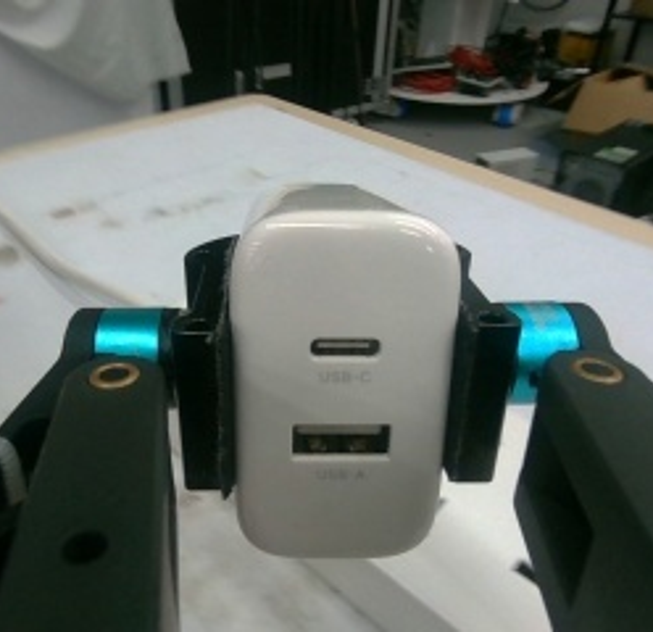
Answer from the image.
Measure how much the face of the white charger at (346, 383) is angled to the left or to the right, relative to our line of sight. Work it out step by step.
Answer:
Normal (right, down, forward): [0.08, 0.27, -0.96]
Result: right by 7 degrees
